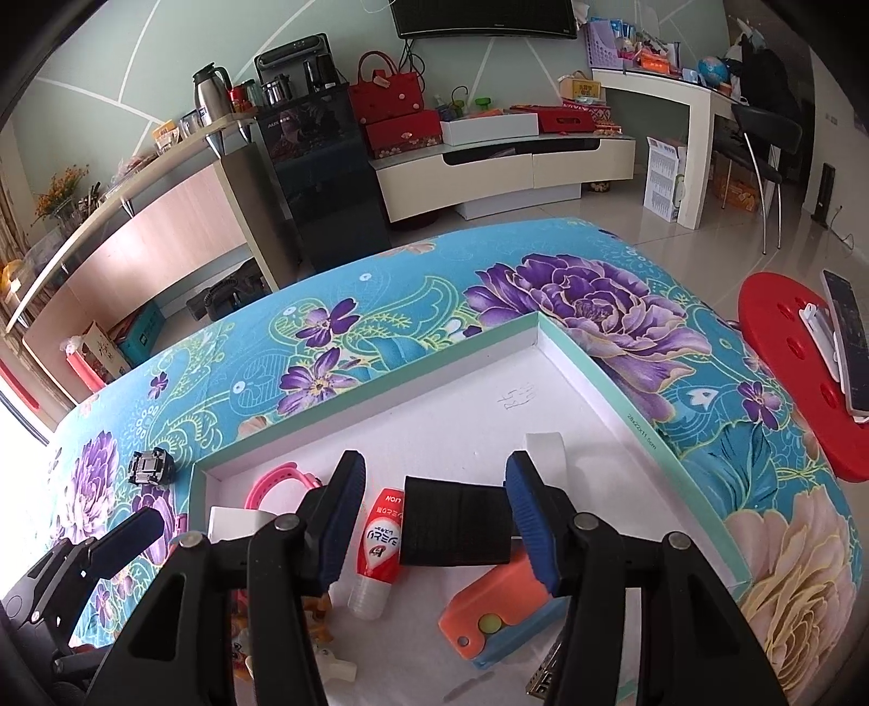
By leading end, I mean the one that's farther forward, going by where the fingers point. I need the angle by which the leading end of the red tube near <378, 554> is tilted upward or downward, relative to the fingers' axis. Upward by 44 deg
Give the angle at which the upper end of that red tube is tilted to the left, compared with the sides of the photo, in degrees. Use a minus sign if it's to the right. -11
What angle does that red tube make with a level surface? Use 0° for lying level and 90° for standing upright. 7 deg
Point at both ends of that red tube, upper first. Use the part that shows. <392, 488> and <366, 620>
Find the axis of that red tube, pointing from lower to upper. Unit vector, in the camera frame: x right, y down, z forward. x=0.16, y=-0.81, z=0.57
